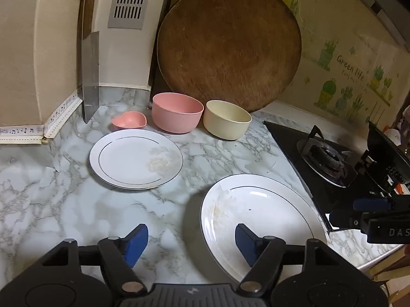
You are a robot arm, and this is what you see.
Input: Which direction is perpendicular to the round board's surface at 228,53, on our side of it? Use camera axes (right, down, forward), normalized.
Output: x=0.23, y=0.66, z=-0.72
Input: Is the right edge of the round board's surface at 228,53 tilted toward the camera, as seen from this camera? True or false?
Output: False
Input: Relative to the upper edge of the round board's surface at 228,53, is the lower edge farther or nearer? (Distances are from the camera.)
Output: Farther
